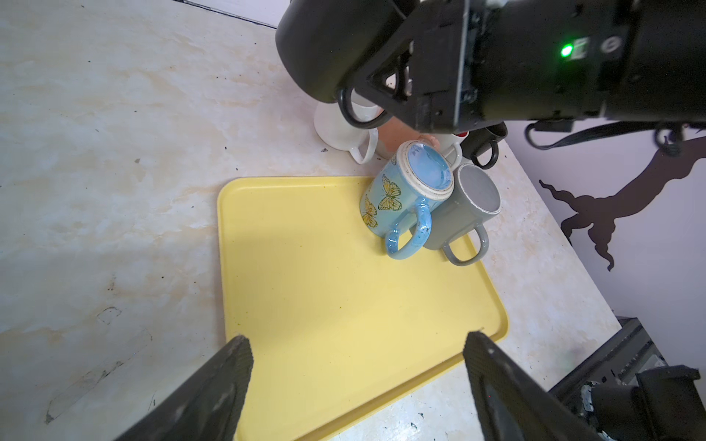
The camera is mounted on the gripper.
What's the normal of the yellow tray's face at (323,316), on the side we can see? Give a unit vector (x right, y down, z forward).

[0.39, -0.45, -0.81]

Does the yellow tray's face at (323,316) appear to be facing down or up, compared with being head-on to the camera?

Up

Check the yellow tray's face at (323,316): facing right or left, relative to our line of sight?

Right

